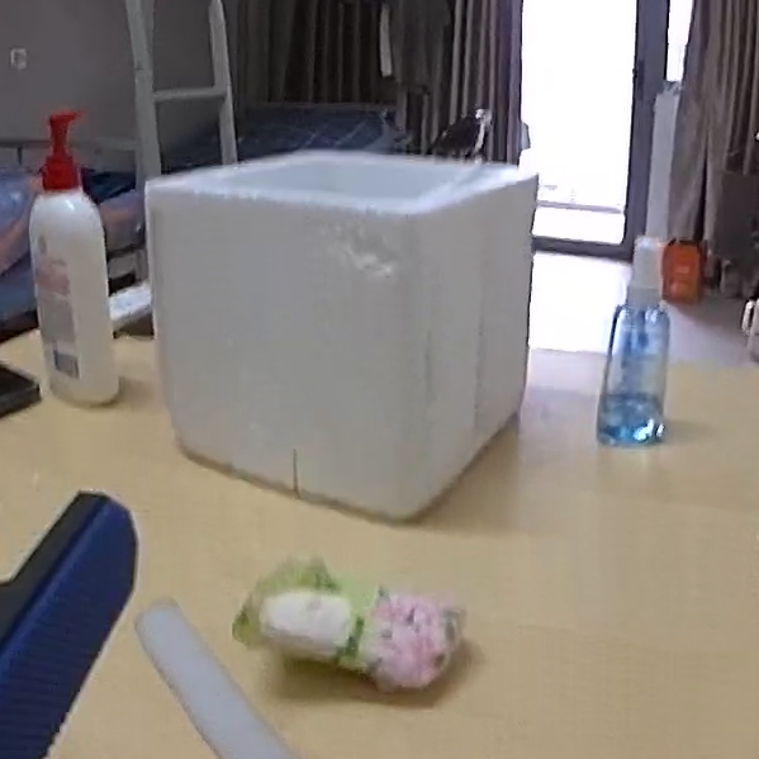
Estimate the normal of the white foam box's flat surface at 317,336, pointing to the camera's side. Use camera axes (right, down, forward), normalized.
(-0.48, 0.34, -0.81)
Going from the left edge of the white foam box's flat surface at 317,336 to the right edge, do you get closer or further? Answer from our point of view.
Closer.
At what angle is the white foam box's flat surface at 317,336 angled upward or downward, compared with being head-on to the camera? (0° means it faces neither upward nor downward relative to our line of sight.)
20 degrees downward.
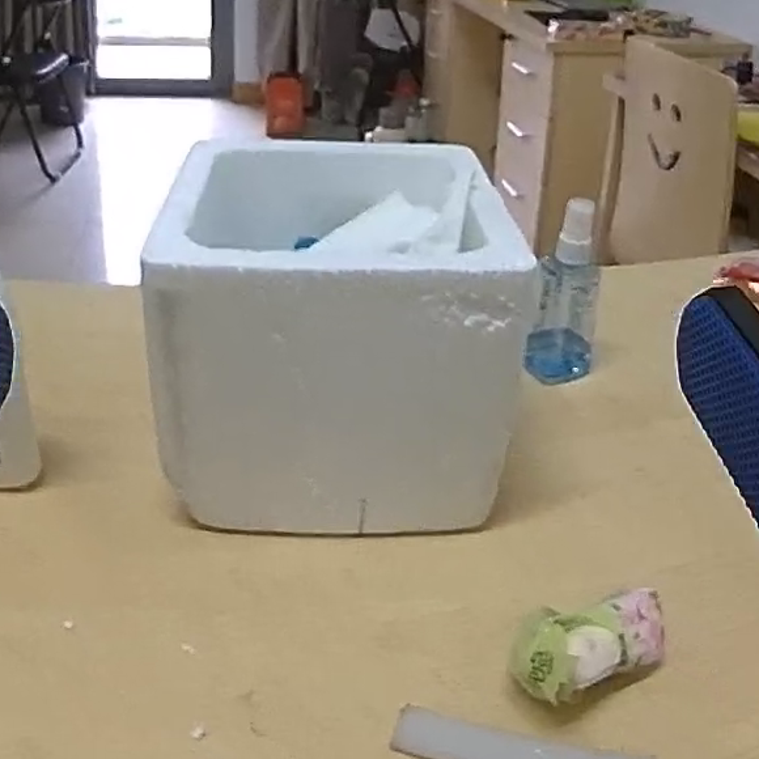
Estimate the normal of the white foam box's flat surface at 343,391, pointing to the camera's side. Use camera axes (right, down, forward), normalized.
(0.08, 0.57, -0.82)
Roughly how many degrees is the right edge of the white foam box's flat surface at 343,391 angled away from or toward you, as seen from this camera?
3 degrees away from me.
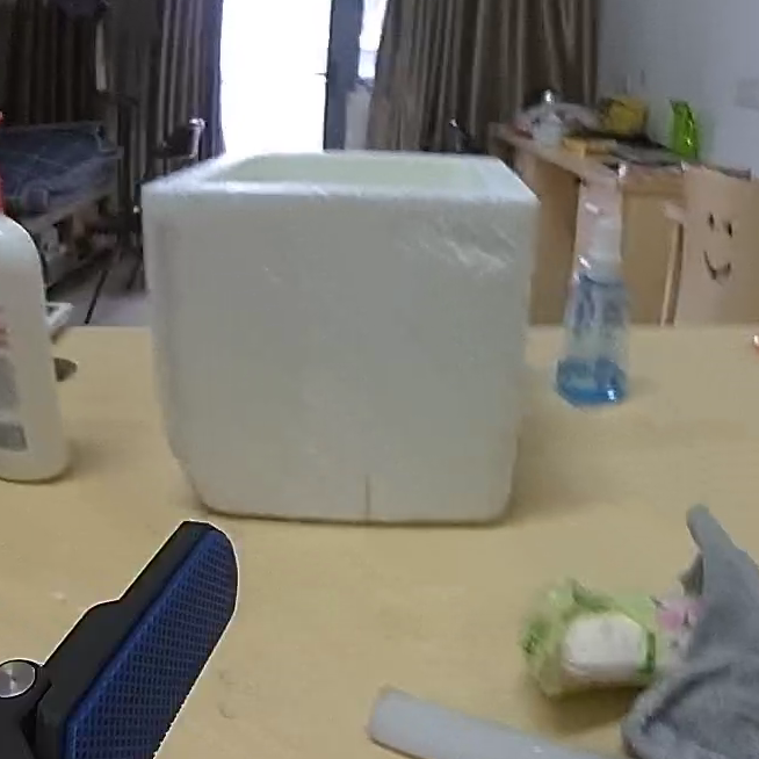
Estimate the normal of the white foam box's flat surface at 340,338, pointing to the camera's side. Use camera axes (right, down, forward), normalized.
(-0.05, 0.40, -0.91)
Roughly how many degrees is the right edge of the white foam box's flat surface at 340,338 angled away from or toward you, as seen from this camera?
6 degrees toward me.
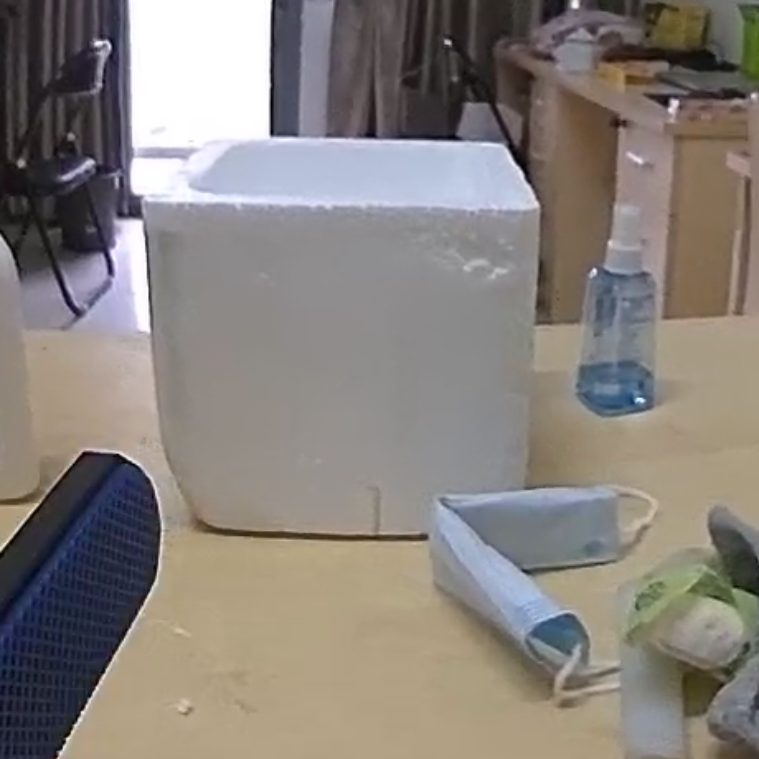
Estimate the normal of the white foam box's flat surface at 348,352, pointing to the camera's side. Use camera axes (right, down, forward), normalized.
(-0.02, 0.38, -0.93)
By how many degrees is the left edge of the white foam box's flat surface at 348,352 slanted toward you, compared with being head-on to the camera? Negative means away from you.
-3
